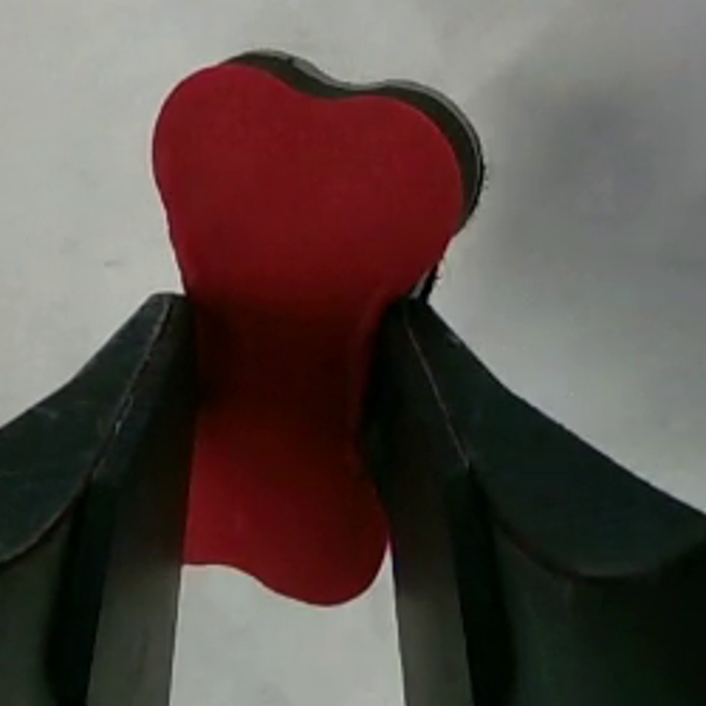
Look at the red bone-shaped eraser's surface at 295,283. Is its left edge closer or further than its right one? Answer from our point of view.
Further.

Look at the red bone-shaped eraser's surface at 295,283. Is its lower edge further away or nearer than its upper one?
Further away.

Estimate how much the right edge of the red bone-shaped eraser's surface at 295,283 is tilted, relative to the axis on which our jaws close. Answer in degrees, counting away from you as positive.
-11

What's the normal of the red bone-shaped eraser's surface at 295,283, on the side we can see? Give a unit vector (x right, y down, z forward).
[-0.13, 0.40, -0.91]

